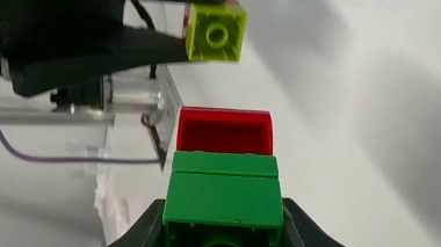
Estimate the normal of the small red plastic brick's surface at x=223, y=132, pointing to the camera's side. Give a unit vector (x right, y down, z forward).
x=0.03, y=-0.42, z=-0.91
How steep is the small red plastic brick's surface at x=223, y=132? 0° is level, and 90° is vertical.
69°
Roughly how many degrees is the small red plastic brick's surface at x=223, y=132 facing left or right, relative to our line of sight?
right by 2°
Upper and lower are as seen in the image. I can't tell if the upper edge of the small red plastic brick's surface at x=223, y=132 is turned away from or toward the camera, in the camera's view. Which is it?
away
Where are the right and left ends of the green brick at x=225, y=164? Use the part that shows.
x=278, y=166 and x=172, y=161
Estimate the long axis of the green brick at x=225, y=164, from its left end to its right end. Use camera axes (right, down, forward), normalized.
x=1.00, y=0.05, z=-0.02
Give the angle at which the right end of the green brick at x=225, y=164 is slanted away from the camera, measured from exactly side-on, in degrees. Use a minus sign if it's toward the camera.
0
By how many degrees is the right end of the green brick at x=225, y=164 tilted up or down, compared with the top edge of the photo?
down by 3°
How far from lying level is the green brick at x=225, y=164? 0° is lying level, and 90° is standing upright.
65°
